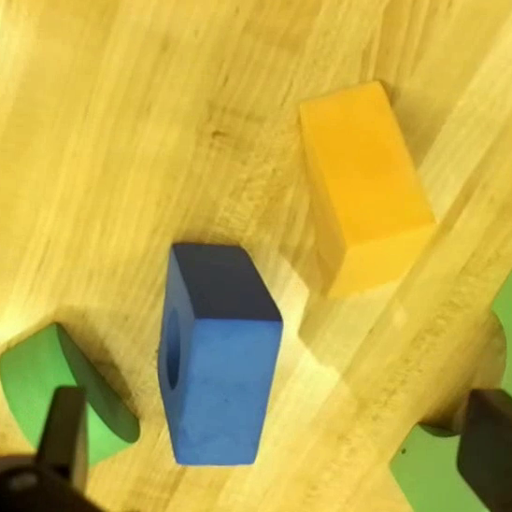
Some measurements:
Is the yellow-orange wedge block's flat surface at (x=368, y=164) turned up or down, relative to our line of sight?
up

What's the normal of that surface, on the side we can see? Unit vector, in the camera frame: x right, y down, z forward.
[-0.01, -0.38, -0.93]

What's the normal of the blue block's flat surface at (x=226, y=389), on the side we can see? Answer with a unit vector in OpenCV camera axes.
[0.19, 0.42, -0.89]

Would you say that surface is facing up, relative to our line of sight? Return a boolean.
false

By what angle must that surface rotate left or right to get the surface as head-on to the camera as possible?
turn it left by 11°

